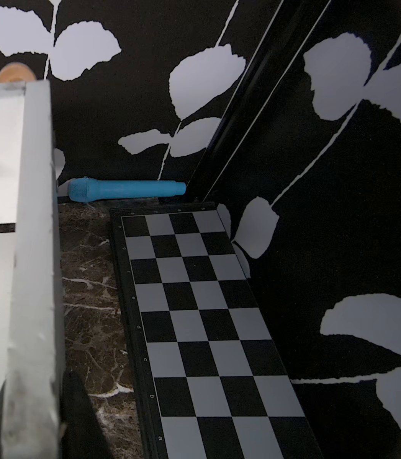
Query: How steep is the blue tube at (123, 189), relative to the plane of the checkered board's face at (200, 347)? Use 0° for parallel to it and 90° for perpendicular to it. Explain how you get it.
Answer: Ends: right (185, 188); left (68, 191)
Axis, left to right (right, down, forward): x=0.82, y=-0.02, z=0.57
Other normal: x=0.35, y=-0.54, z=-0.77
Result: 8 degrees
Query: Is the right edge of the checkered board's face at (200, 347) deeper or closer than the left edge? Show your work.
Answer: Normal (right, down, forward): x=0.35, y=-0.54, z=-0.77
Result: deeper
